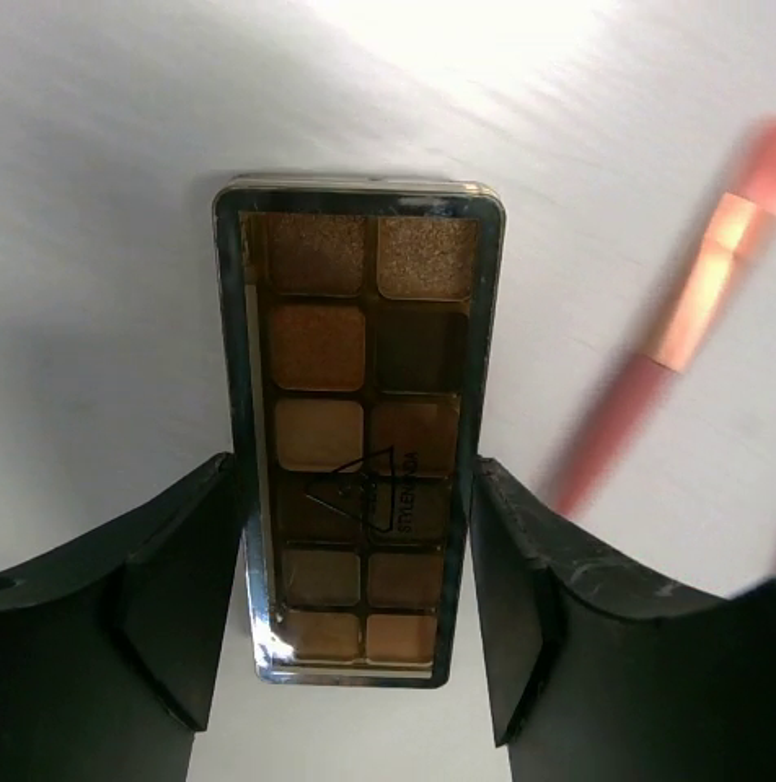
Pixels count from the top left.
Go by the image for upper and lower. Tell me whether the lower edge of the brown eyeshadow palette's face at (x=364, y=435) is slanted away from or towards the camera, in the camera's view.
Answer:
Away.
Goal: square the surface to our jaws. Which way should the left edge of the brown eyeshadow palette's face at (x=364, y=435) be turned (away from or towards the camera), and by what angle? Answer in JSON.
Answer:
{"turn": "away", "degrees": 3}
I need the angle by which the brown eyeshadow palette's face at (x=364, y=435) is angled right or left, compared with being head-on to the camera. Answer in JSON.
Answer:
{"direction": "right", "degrees": 1}
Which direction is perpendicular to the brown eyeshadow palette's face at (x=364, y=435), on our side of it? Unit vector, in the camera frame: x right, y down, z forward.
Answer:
[0.05, 0.42, -0.91]
